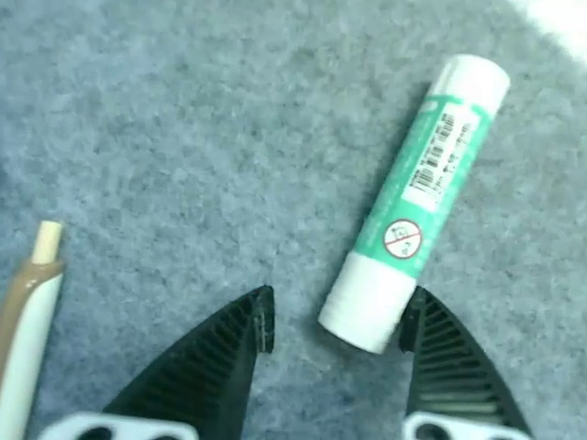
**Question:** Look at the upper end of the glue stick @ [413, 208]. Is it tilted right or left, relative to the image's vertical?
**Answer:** Right.

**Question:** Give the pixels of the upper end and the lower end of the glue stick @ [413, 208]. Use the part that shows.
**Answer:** [484, 58] and [351, 343]

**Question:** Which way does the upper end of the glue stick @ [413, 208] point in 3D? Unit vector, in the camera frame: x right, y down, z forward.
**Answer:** (0.43, -0.90, 0.03)

